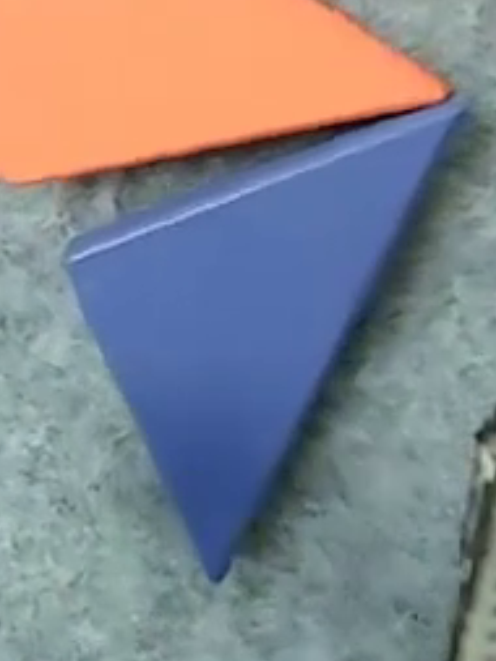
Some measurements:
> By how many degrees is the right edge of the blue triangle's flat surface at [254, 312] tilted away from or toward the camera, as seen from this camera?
toward the camera by 1 degree
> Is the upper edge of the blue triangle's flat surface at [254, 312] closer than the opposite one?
yep
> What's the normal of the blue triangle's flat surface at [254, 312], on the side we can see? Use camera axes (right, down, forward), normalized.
[-0.02, 0.35, -0.94]
